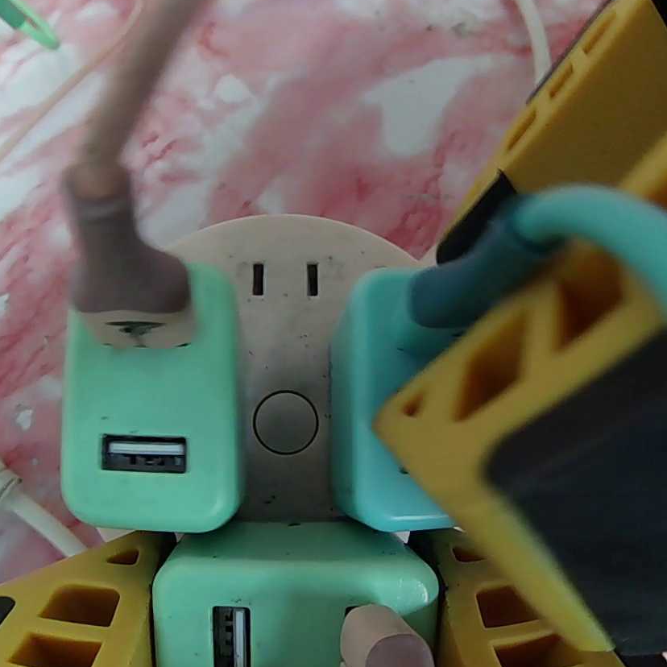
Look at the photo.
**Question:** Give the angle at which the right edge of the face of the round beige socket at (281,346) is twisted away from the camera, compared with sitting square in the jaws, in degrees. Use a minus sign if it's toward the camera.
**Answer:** -3

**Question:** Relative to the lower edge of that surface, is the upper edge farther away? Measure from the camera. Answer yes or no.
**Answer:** Yes

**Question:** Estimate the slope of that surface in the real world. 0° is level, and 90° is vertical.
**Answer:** 3°

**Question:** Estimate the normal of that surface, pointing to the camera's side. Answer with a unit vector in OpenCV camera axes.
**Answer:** [0.07, -0.26, -0.96]

